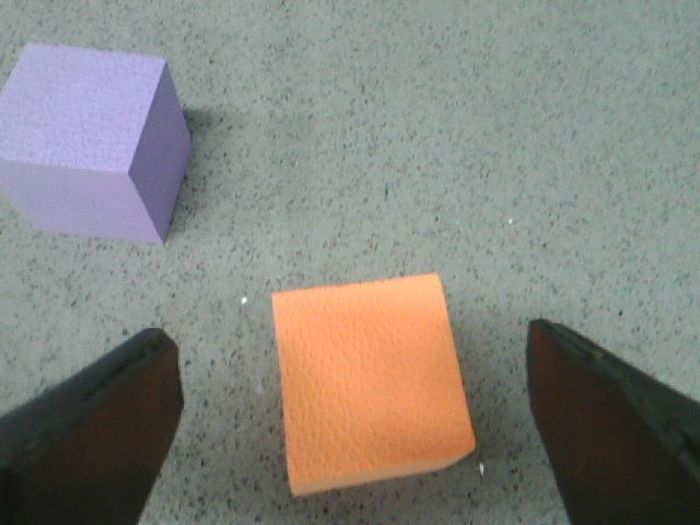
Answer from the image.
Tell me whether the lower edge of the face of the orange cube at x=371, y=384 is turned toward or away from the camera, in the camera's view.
toward the camera
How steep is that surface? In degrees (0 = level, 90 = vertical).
1°
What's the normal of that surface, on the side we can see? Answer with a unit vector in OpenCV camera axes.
(0.07, -0.41, -0.91)
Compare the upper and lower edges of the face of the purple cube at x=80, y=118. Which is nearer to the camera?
the lower edge
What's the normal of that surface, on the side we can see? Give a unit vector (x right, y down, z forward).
(0.06, -0.42, -0.91)
